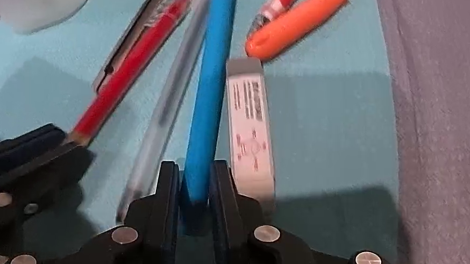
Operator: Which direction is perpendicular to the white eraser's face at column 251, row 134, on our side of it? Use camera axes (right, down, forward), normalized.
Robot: (-0.09, -0.38, -0.92)
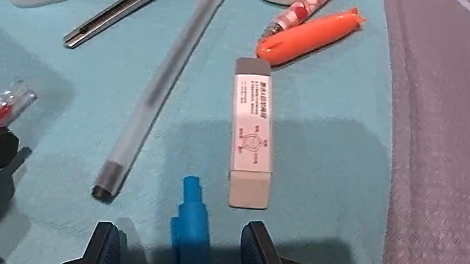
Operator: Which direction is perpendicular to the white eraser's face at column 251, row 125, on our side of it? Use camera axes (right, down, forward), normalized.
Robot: (0.05, -0.47, -0.88)
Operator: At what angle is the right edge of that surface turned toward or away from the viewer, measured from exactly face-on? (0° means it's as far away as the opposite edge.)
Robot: away by 6°
